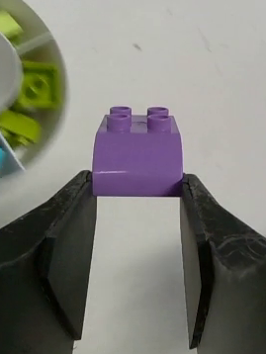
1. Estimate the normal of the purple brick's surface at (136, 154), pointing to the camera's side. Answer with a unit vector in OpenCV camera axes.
(0.03, -0.60, -0.80)
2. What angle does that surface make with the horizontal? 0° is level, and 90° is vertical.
44 deg
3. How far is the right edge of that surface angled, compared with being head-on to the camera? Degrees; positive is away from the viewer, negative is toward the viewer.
3
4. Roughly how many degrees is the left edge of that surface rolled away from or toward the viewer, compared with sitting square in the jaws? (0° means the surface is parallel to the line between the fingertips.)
4 deg toward the viewer
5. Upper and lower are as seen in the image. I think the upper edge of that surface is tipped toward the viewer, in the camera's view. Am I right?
nope
